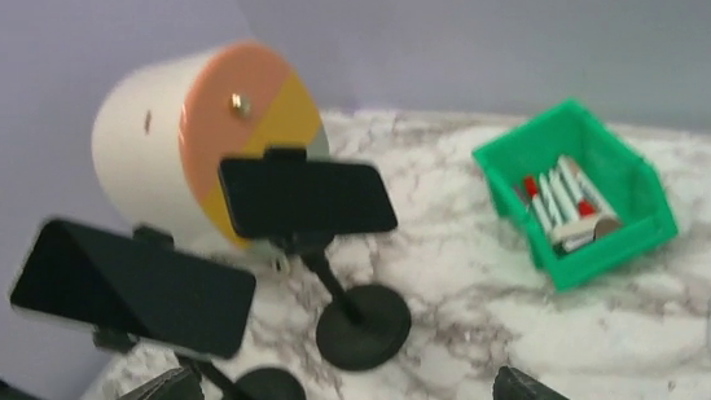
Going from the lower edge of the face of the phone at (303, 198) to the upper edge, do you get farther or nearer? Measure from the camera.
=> Farther.
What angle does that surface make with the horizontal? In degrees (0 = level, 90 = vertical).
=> 51°.
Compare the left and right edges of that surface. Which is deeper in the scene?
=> Right.
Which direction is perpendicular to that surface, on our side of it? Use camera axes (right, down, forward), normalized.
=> [0.46, -0.57, -0.68]
